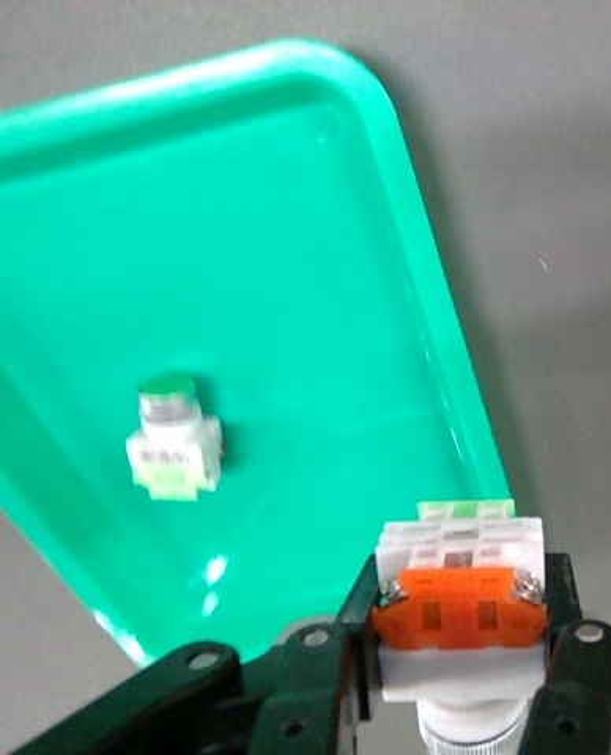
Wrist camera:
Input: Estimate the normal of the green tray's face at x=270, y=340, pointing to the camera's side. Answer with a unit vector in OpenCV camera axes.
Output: [-0.22, 0.47, -0.85]
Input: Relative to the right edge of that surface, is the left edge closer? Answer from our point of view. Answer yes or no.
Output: no
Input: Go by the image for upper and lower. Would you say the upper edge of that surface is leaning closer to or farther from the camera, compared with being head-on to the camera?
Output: closer
